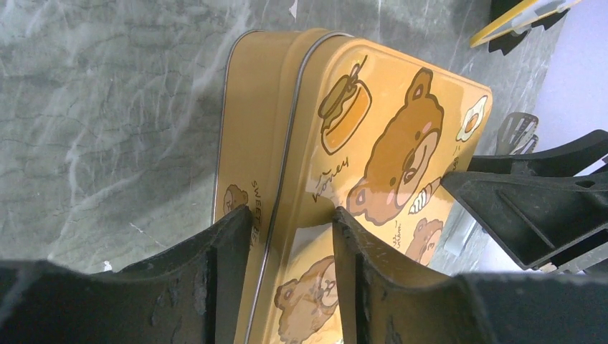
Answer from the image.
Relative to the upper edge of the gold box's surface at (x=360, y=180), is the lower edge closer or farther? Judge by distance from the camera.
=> farther
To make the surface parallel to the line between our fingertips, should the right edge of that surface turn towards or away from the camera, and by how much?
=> turn it 41° towards the camera
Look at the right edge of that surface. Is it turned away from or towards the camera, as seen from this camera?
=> away
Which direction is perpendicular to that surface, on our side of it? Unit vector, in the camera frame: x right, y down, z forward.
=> [0.66, 0.37, -0.66]
